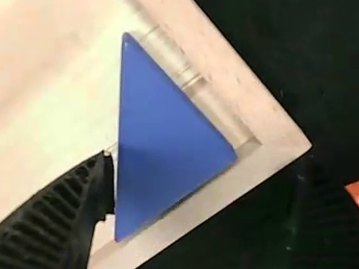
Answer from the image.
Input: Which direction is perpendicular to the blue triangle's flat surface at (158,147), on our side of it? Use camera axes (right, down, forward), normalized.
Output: (0.06, 0.44, -0.90)
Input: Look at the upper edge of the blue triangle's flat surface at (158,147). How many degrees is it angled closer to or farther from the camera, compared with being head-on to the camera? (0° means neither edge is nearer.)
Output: 28° closer to the camera
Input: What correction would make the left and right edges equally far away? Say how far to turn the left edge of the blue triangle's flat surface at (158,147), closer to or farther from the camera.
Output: turn it 1° farther from the camera
